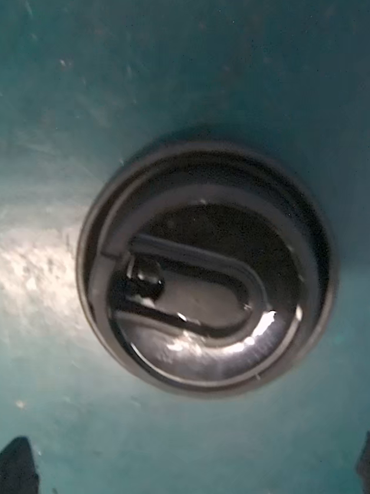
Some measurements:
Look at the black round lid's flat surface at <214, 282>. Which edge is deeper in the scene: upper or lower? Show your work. Normal (right, down, forward): x=0.02, y=0.28, z=-0.96
Result: Lower
